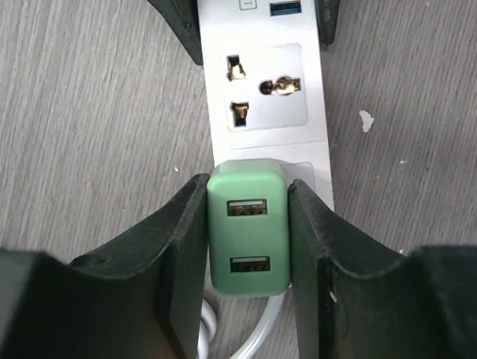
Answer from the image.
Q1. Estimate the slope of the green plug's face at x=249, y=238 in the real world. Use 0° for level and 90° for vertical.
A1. 4 degrees

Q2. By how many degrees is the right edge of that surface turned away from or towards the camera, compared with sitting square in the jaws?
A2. 3 degrees away from the camera

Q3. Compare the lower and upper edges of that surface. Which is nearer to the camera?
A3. the upper edge

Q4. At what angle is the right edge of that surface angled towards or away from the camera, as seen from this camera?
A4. 2 degrees away from the camera

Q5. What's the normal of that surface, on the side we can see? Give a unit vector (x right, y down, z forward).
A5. (0.01, 0.19, -0.98)

